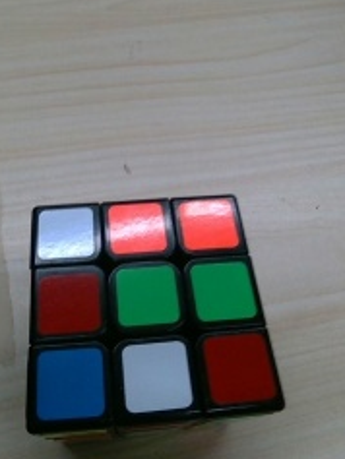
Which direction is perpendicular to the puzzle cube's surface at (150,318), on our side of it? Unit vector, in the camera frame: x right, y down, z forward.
[0.08, -0.46, -0.88]
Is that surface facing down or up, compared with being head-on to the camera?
up
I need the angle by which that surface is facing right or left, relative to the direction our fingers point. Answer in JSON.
{"direction": "right", "degrees": 2}
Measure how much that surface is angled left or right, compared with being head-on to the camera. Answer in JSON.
{"direction": "right", "degrees": 2}
